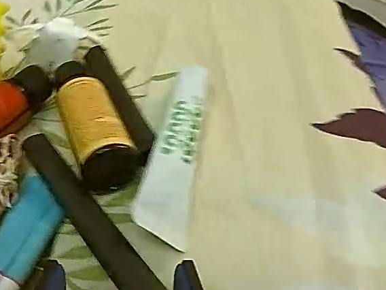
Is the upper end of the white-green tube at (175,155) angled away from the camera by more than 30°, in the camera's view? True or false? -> True
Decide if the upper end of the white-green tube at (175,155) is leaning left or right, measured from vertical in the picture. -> Right
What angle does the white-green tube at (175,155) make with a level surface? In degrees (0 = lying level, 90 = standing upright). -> 2°
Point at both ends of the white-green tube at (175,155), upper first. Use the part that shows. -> (195,65) and (154,245)
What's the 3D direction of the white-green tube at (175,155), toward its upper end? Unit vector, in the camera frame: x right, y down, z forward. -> [0.14, -0.72, 0.68]
